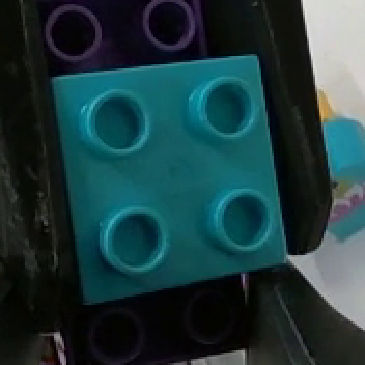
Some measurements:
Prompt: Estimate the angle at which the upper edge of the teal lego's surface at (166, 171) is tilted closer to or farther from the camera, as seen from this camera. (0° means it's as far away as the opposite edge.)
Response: Farther from the camera by 4°.

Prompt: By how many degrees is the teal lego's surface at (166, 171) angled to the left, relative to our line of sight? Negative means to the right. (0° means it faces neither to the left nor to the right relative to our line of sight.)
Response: -16

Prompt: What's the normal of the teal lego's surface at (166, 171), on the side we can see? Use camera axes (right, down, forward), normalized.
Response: [0.29, -0.05, -0.96]

